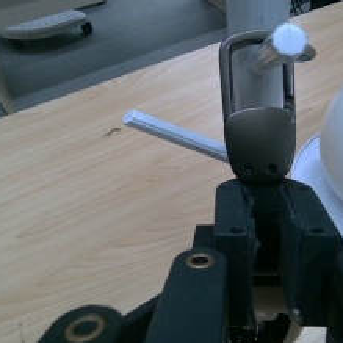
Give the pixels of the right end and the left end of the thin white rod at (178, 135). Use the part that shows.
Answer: (229, 154) and (124, 115)
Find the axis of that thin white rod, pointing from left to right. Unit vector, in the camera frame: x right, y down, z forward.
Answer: x=0.92, y=0.30, z=0.27
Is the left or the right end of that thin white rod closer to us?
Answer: the left end
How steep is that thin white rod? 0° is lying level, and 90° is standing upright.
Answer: 32 deg
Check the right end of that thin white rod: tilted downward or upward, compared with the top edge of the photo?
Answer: downward
